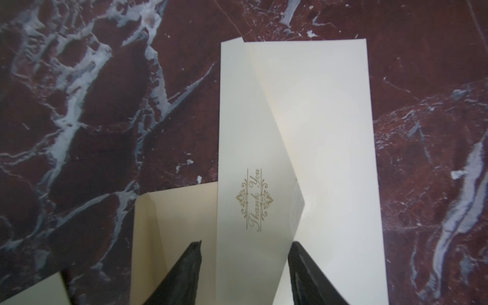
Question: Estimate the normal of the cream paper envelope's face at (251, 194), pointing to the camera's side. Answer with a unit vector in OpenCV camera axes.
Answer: [-0.04, -0.12, -0.99]

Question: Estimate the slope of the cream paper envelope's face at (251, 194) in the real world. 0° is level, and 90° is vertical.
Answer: 0°

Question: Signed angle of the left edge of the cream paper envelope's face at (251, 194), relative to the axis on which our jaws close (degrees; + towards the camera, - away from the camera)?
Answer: -2

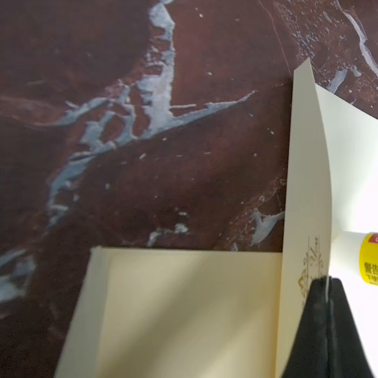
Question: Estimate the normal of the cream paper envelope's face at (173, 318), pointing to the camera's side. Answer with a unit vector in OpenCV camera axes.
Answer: [0.31, -0.10, -0.95]

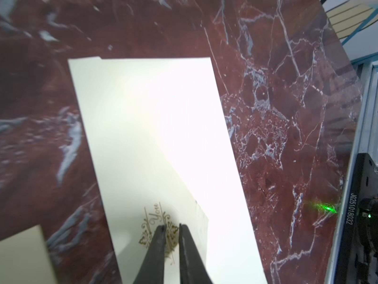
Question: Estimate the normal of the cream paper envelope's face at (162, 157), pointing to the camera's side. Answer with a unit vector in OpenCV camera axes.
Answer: [0.52, -0.12, -0.85]

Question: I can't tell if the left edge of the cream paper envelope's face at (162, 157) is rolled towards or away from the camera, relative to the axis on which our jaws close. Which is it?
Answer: towards

